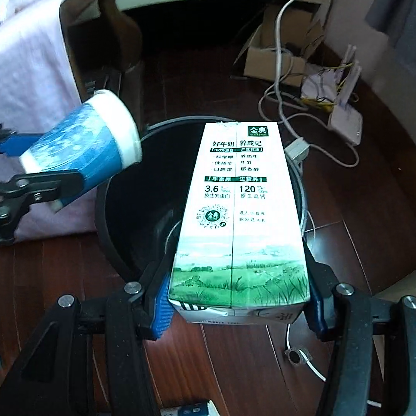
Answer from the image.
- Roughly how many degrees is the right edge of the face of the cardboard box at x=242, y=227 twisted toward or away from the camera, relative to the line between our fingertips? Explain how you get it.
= Normal (right, down, forward): x=-0.12, y=-0.64, z=-0.75
Line between the fingertips: x=0.99, y=0.01, z=-0.12
Result: 2 degrees toward.
